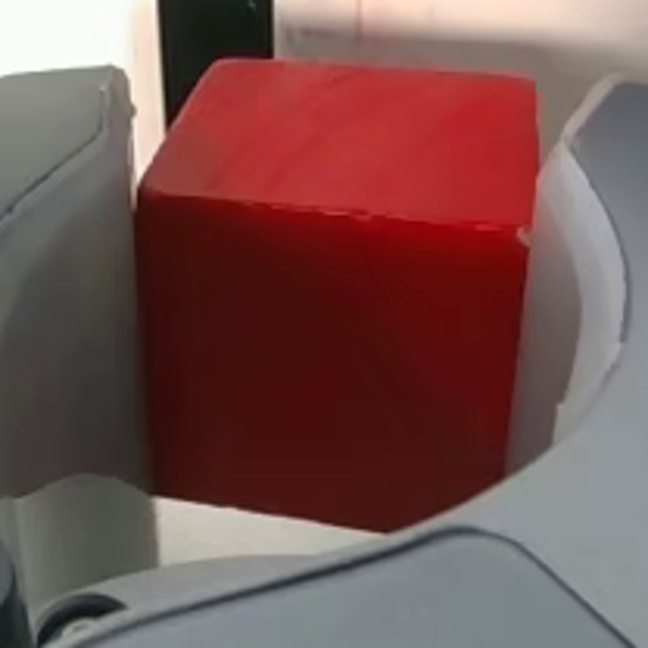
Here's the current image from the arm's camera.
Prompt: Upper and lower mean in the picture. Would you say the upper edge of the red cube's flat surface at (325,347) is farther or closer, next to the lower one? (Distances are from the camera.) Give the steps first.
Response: Normal (right, down, forward): [-0.17, 0.49, -0.85]
Result: closer

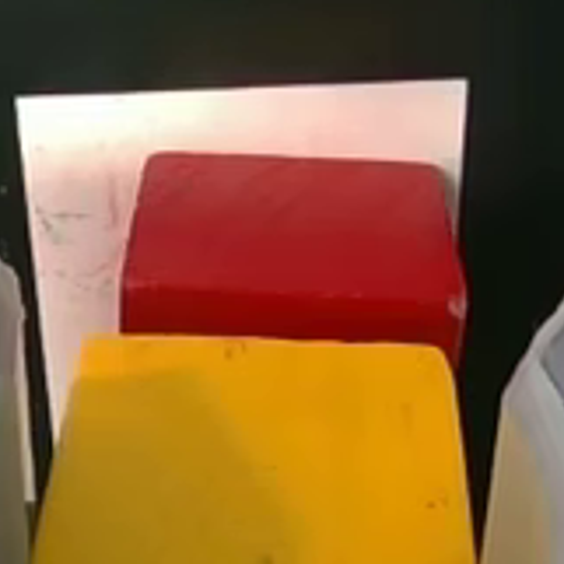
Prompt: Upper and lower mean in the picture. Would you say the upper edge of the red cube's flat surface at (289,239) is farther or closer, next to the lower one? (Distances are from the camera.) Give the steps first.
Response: Normal (right, down, forward): [0.06, -0.87, -0.50]
Result: farther

